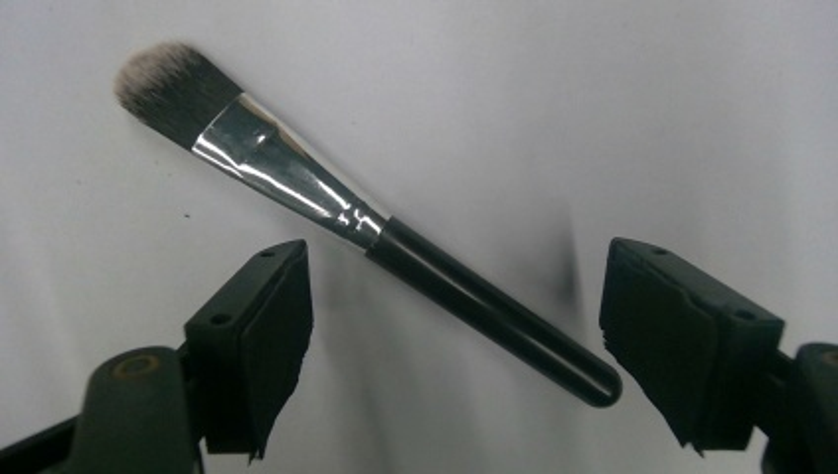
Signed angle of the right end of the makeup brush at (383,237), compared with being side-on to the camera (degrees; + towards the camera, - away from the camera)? -1
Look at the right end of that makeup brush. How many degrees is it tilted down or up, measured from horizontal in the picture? 35 deg down
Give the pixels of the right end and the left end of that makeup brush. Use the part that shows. (617,398) and (128,61)
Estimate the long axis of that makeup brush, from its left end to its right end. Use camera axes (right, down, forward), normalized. (0.82, 0.57, 0.08)
